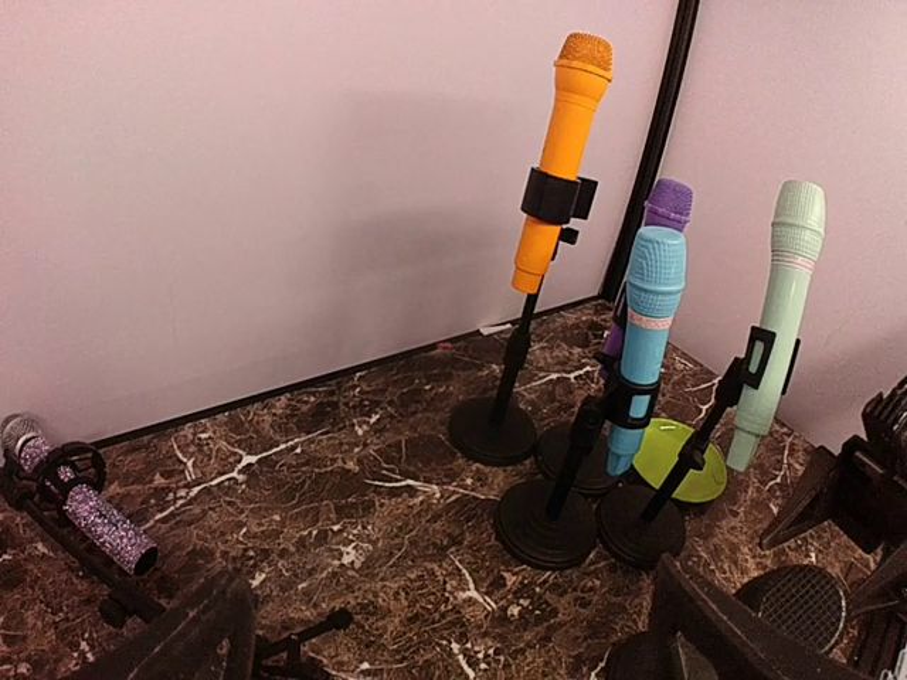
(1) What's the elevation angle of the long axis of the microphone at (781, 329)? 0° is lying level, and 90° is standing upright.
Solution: 69°
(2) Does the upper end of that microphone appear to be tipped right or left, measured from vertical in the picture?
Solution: Right
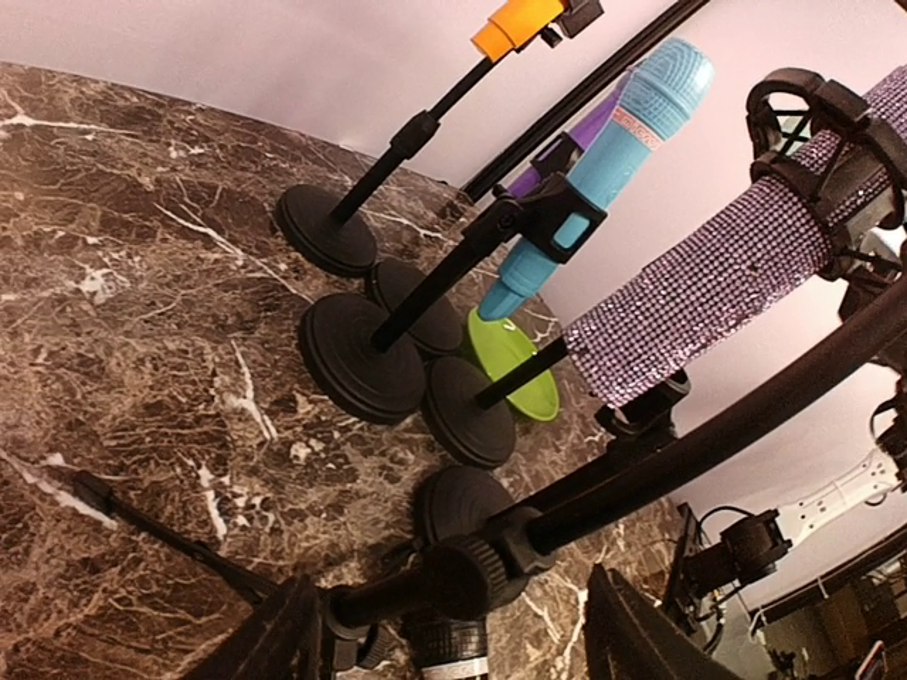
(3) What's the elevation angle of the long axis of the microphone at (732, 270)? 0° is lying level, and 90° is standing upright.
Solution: 89°
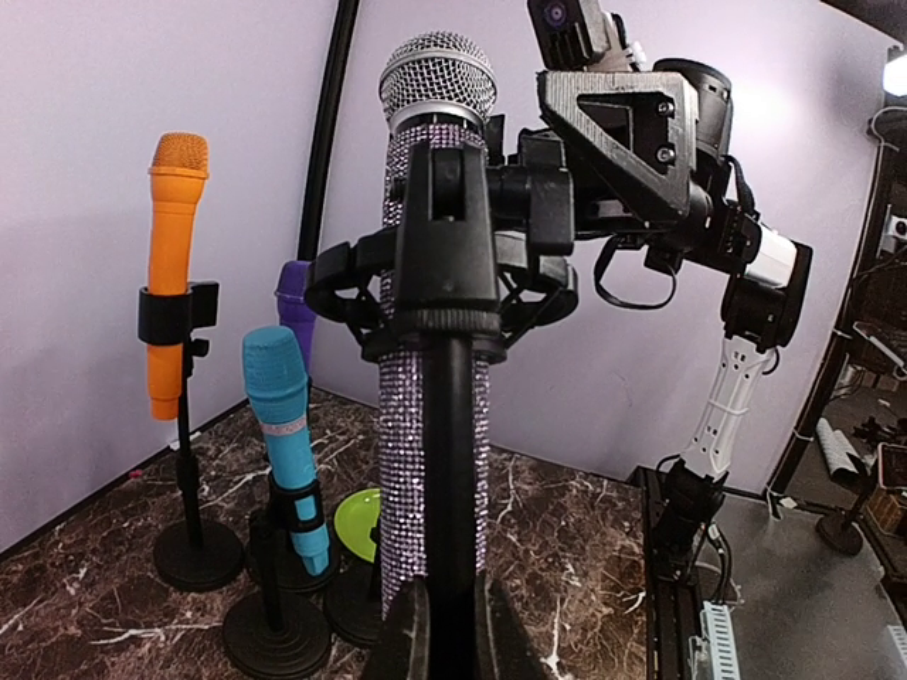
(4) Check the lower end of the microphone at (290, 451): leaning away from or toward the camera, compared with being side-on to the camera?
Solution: Away from the camera
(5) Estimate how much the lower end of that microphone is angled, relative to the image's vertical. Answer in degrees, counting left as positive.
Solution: -13
